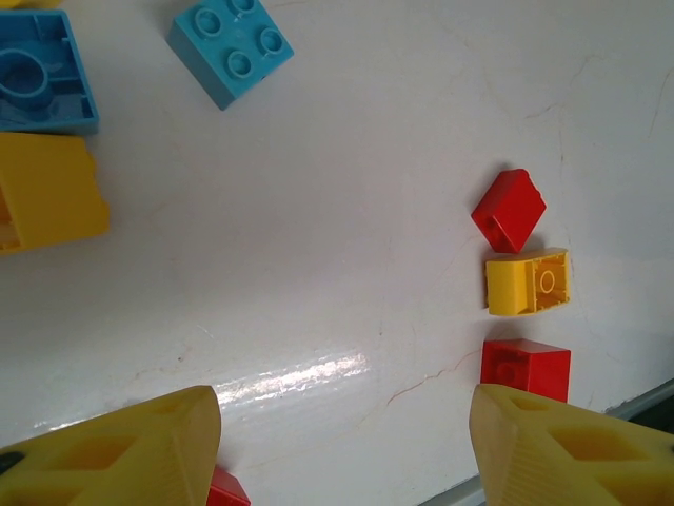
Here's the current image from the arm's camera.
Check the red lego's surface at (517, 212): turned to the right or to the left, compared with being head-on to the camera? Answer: right
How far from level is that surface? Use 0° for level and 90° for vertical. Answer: 0 deg
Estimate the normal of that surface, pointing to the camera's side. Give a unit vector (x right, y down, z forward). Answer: [0.49, 0.04, -0.87]
